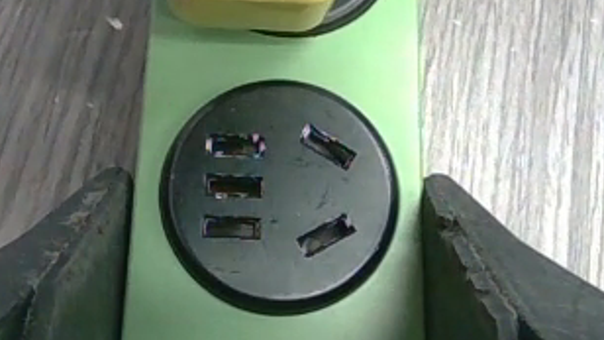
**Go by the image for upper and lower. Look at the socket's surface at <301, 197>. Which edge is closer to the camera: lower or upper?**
lower

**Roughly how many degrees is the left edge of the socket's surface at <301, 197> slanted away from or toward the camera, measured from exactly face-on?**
8° toward

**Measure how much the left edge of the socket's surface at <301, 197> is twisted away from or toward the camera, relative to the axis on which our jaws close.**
6° toward

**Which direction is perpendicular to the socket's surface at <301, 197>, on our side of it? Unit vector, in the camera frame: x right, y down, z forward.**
(0.13, -0.25, -0.96)

